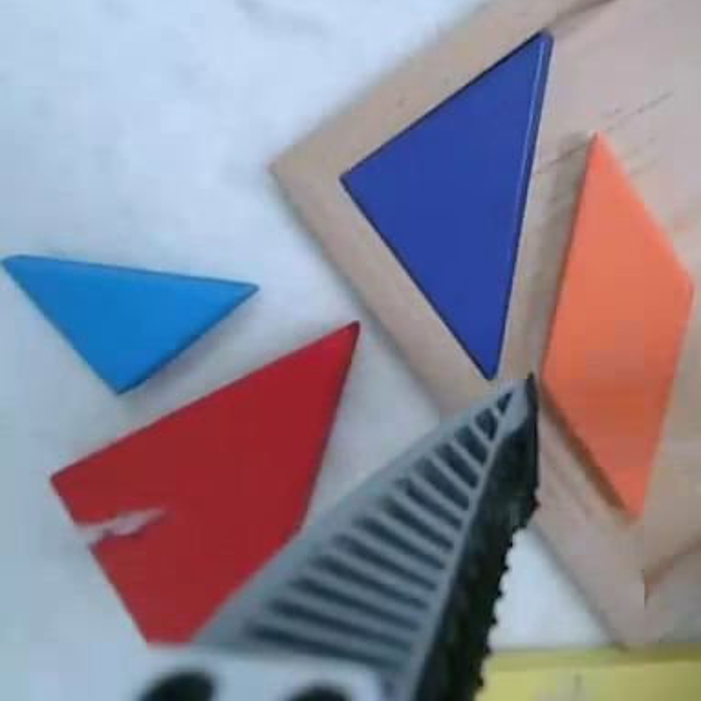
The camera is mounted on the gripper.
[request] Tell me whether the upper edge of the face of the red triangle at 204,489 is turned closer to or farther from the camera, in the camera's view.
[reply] Closer to the camera
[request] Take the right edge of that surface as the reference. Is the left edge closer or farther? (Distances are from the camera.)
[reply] Farther
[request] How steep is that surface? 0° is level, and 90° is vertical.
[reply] 1 degree
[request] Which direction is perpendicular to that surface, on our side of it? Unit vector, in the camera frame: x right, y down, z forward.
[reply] x=-0.30, y=0.20, z=-0.93
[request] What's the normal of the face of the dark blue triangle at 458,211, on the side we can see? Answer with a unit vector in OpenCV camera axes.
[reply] x=-0.27, y=0.22, z=-0.94
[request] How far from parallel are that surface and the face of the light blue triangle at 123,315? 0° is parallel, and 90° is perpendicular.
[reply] 2 degrees
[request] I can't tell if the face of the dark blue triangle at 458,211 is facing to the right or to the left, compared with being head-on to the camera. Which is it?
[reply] To the left
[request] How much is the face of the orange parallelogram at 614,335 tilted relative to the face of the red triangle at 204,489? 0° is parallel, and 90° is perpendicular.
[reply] 4 degrees
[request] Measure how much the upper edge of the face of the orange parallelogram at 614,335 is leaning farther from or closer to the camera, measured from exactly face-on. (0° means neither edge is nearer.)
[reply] Closer to the camera by 10 degrees
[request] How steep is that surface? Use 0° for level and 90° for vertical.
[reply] 4 degrees
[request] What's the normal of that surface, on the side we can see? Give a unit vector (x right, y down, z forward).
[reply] x=-0.23, y=0.19, z=-0.95
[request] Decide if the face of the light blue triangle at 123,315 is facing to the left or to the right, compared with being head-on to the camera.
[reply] To the left
